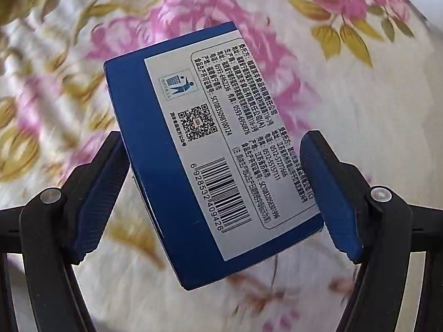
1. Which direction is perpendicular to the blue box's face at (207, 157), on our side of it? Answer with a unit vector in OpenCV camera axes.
[0.13, -0.09, -0.99]
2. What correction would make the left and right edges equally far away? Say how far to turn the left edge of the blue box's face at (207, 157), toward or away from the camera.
Turn it 5° away from the camera.
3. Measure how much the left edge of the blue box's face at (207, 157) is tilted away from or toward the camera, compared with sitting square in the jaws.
7° toward the camera.
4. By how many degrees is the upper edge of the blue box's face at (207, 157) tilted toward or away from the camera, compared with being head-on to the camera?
7° away from the camera.
